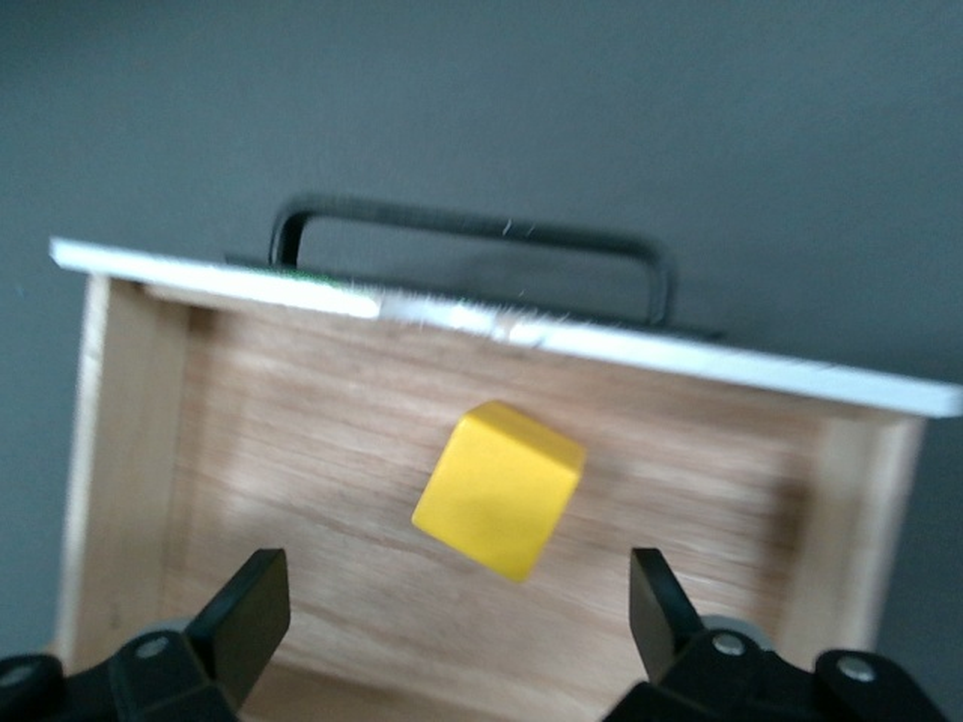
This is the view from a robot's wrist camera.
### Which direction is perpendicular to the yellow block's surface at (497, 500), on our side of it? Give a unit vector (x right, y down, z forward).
(-0.21, 0.12, -0.97)

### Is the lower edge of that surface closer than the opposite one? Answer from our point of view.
no

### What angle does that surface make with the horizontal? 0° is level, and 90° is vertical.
2°

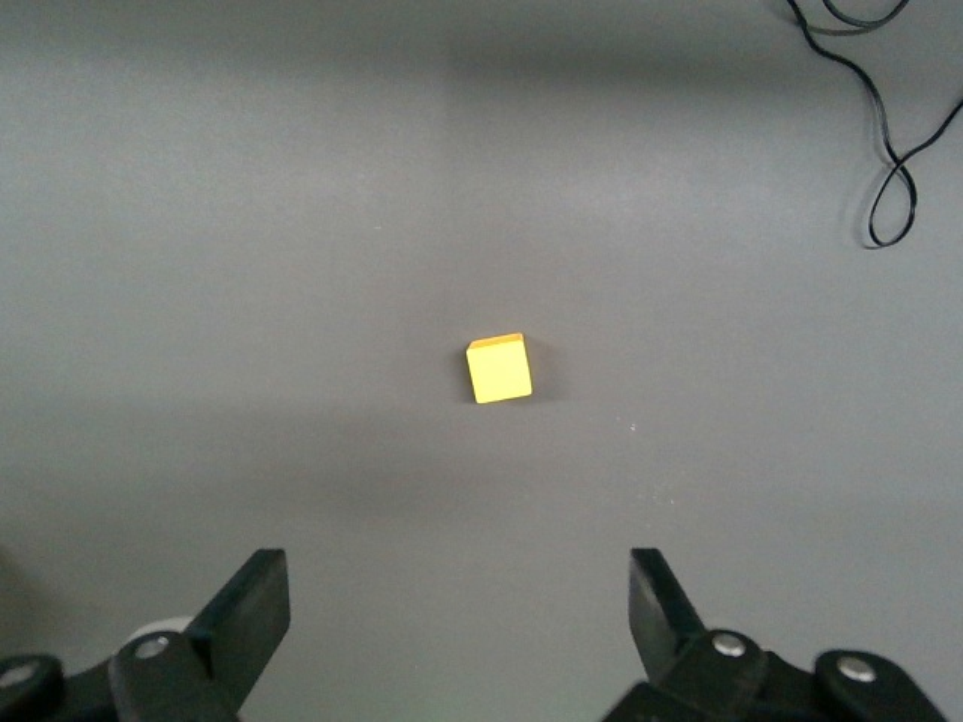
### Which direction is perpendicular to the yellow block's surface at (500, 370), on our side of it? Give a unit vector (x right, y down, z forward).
(-0.02, 0.17, -0.99)

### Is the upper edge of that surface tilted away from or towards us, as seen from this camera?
towards

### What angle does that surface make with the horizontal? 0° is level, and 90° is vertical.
2°

